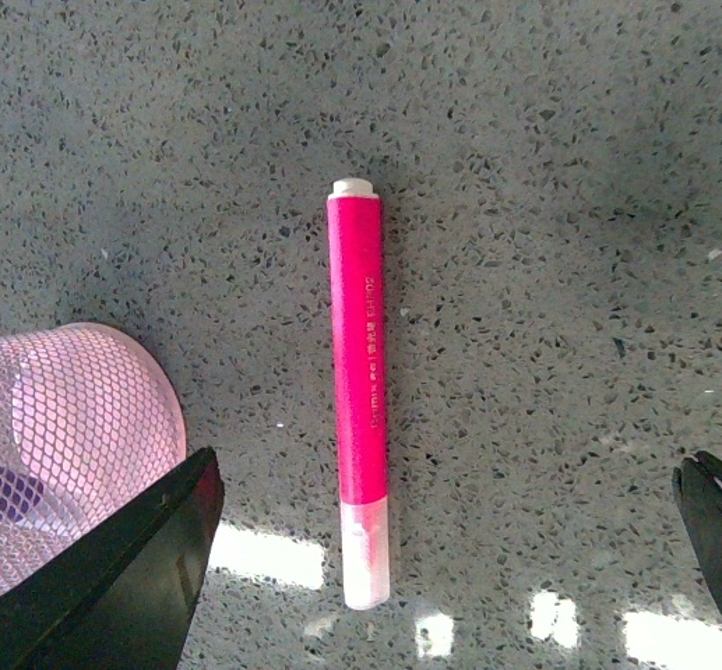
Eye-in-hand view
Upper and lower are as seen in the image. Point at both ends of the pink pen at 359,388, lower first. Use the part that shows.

367,609 and 352,179

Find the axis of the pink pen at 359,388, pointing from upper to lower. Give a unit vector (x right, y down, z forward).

x=0.03, y=0.99, z=0.12

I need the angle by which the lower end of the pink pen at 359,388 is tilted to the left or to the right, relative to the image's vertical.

To the right by 2 degrees

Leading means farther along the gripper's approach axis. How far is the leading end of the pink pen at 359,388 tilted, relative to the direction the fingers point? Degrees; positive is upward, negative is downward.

68

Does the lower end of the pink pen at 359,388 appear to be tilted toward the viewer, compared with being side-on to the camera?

No

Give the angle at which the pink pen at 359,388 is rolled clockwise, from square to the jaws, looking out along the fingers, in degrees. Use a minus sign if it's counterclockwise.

-3

